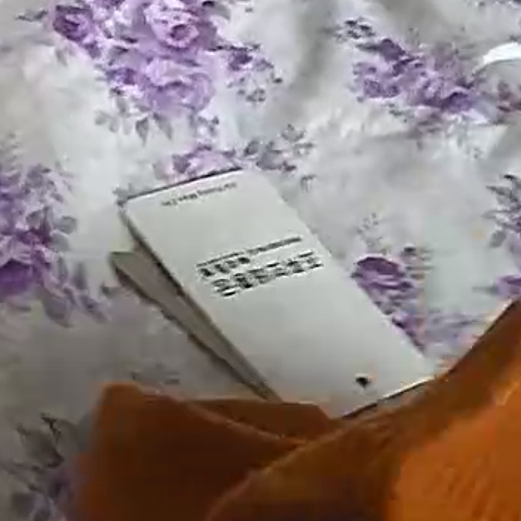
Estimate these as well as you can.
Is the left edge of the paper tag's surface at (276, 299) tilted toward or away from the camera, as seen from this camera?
Toward
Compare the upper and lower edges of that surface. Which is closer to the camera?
Lower
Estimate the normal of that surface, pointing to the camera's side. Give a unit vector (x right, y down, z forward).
x=0.28, y=-0.70, z=-0.66
